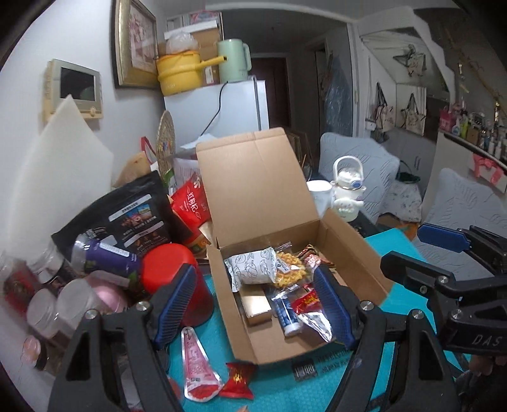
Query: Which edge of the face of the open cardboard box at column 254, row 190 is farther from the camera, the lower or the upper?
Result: upper
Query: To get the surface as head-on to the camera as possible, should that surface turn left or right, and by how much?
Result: turn it 8 degrees left
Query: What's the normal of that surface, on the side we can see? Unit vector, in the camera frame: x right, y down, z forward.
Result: (0.13, -0.30, -0.94)
